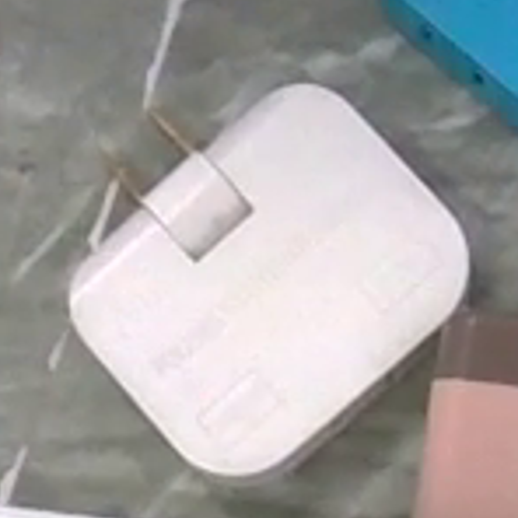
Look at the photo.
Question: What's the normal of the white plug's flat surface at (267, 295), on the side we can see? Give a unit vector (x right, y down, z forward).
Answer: x=-0.12, y=-0.29, z=-0.95

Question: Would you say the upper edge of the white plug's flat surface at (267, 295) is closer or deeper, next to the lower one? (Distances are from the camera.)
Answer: Deeper

